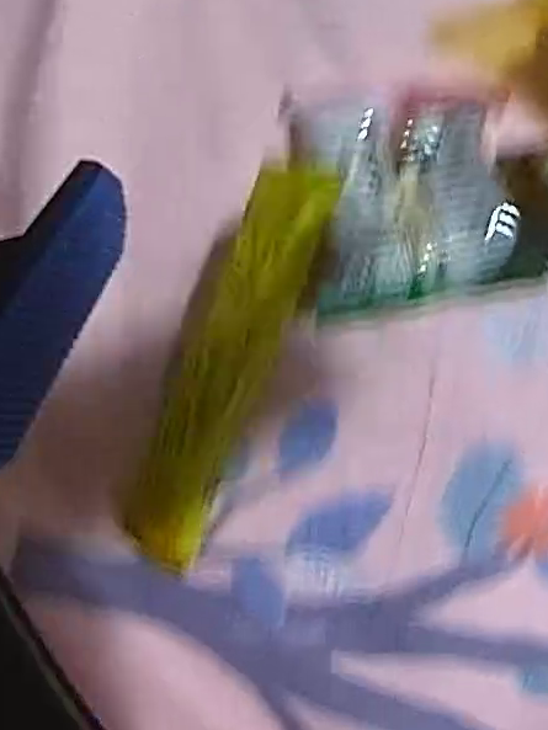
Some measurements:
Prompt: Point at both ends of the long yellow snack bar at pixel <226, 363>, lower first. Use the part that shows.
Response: <148, 560> and <305, 162>

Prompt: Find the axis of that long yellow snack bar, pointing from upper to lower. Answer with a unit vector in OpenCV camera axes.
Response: (-0.36, 0.93, 0.05)

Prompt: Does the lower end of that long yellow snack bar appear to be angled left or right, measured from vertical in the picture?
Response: left

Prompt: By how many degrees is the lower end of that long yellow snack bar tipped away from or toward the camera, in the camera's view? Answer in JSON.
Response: {"direction": "away", "degrees": 5}

